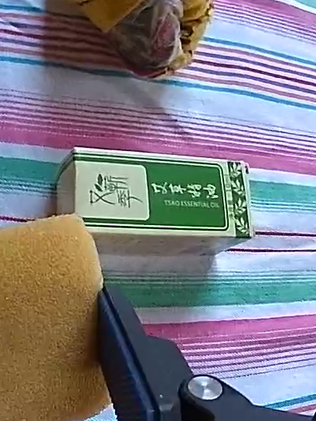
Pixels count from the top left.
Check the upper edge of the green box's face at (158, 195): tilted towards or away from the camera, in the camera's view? Away
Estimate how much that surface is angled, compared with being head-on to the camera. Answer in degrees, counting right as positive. 23
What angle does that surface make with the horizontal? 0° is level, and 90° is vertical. 2 degrees
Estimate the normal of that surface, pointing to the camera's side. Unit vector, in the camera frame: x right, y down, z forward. x=0.39, y=-0.22, z=-0.90
